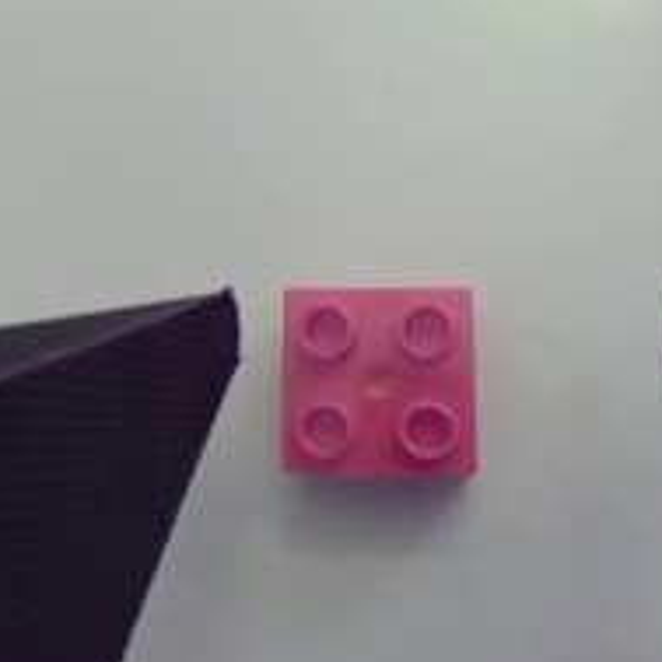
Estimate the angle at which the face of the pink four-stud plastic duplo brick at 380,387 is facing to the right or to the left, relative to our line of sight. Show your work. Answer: Normal (right, down, forward): (-0.11, -0.06, -0.99)
Result: 3° to the left
